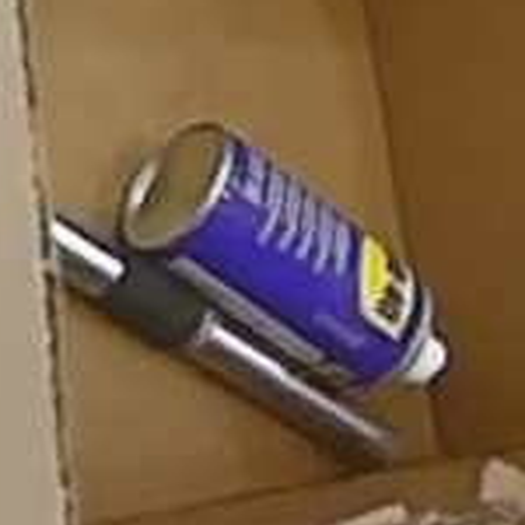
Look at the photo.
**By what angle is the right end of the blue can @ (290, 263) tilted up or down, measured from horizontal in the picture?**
37 deg down

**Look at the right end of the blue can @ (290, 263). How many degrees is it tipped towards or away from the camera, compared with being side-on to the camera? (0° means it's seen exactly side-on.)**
30 deg away

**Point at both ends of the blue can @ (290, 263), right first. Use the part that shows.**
(437, 373) and (147, 155)

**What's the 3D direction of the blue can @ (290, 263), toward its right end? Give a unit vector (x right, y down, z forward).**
x=0.70, y=0.52, z=0.48

